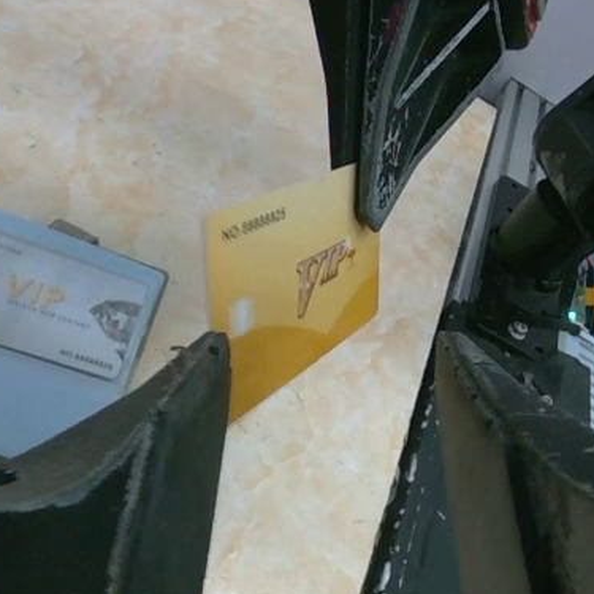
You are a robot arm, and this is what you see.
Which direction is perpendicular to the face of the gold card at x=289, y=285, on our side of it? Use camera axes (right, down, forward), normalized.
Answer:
x=0.84, y=0.18, z=-0.52
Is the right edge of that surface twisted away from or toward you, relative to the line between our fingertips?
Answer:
away
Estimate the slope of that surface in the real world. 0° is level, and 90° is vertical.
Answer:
54 degrees
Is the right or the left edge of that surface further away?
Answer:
right
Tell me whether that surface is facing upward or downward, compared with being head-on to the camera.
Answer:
down
